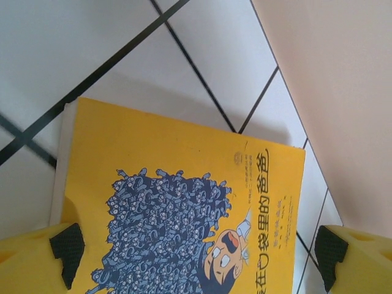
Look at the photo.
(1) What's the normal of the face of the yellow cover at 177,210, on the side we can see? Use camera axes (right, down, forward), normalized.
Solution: [0.67, 0.02, -0.74]
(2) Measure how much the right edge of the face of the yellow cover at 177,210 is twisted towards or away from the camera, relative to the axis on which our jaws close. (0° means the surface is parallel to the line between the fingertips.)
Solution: Away by 42 degrees
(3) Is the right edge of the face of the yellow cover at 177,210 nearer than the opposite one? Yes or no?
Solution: No
